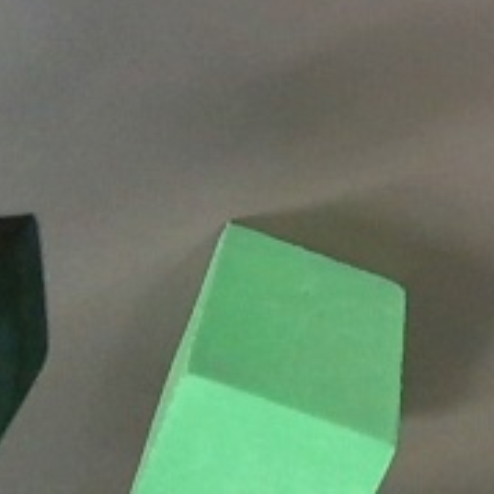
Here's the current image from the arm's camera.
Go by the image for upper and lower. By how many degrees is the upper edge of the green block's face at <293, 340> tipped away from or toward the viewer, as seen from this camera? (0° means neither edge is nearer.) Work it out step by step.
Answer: Normal (right, down, forward): x=0.32, y=-0.71, z=-0.62
Result: Away by 45°
